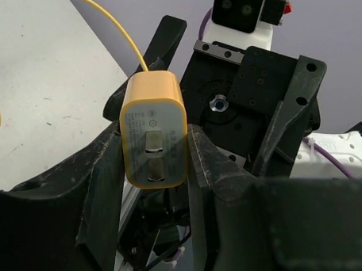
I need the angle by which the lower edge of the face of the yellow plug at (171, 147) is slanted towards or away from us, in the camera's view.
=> 24 degrees away
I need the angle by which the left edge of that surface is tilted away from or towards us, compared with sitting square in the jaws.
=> 1 degree towards
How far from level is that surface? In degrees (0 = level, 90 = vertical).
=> 70 degrees
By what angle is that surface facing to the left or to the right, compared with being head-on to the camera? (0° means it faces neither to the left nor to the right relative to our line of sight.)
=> 1 degree right
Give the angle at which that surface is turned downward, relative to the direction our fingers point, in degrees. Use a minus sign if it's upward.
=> -36
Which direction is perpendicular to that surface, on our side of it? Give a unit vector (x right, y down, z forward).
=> [0.04, 0.38, -0.93]
